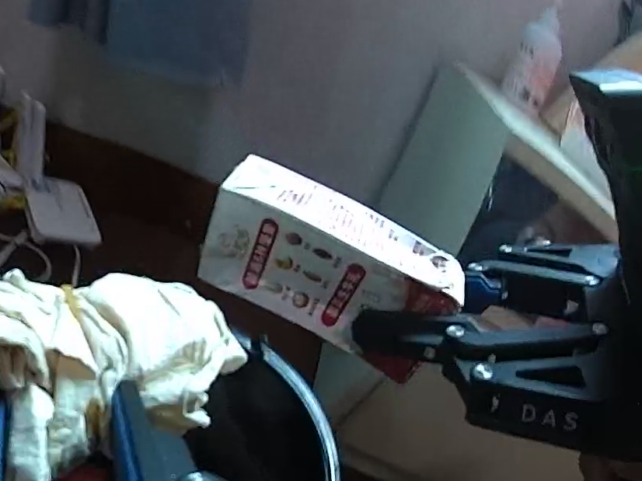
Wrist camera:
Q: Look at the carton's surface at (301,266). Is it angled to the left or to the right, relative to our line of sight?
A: left
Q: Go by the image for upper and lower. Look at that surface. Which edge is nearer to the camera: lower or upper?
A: the upper edge
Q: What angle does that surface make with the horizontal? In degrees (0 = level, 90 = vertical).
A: 88°
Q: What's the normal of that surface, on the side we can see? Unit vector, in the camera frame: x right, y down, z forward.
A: x=-0.19, y=0.53, z=-0.82
